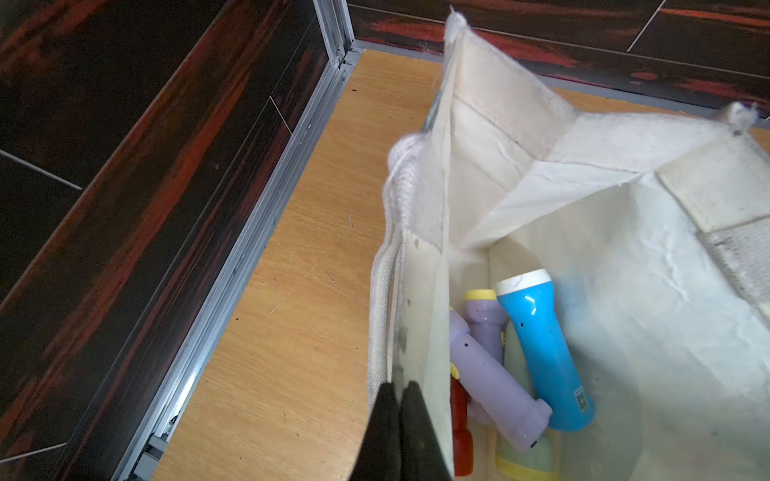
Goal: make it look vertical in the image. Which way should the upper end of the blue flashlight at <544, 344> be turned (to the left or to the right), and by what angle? Turn it 21° right
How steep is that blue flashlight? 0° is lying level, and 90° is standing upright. 17°
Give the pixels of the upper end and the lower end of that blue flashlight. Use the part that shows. <518, 275> and <577, 430>
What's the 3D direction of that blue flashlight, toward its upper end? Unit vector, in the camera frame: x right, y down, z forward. x=-0.35, y=-0.93, z=0.08
